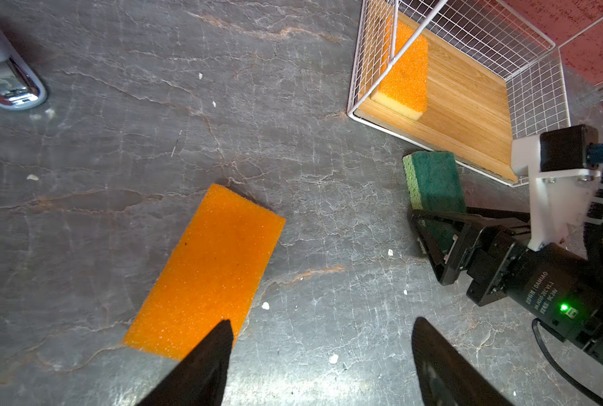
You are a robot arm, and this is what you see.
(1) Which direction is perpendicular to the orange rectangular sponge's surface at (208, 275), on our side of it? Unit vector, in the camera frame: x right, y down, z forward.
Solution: x=0.30, y=-0.22, z=-0.93
